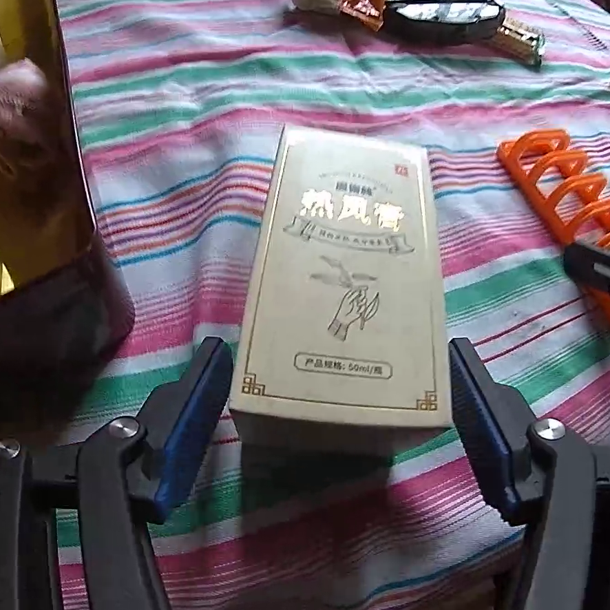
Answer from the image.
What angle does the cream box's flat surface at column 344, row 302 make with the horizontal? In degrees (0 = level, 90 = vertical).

2°

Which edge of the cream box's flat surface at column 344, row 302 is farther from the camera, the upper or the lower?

the upper edge

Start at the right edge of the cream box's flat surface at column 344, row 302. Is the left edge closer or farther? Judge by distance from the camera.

closer

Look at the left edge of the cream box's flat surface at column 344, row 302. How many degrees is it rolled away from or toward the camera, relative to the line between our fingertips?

7° toward the camera

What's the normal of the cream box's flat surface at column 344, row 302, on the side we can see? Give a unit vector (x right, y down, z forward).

x=0.08, y=-0.43, z=-0.90

